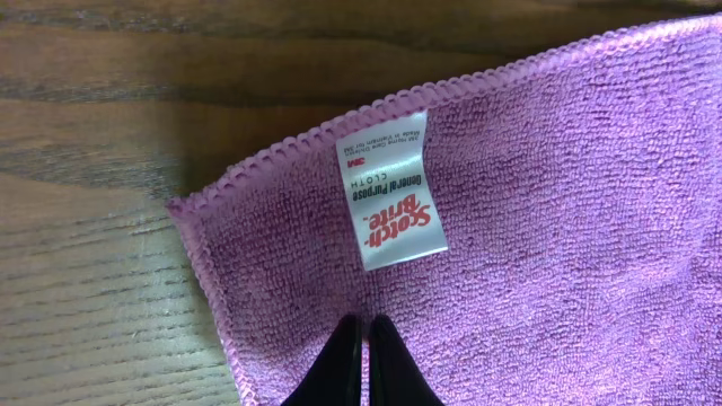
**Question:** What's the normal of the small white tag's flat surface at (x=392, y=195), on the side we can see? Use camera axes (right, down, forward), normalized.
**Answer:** x=0.18, y=0.22, z=-0.96

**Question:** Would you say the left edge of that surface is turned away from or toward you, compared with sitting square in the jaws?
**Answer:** Toward me

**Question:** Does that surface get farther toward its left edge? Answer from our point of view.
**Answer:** No

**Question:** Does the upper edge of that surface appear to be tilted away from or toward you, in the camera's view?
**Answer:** Toward me

